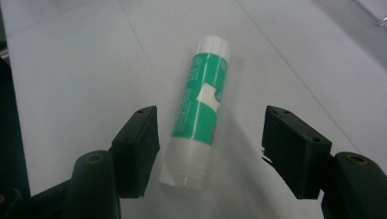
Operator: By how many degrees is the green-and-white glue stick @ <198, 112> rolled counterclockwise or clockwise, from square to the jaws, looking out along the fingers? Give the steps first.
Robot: Ends: upper <216, 36>; lower <180, 187>
Axis, lower to upper (right, down, forward): (0.23, -0.92, 0.33)
Fingers: (-0.01, -0.30, 0.96)
Result: clockwise by 16 degrees
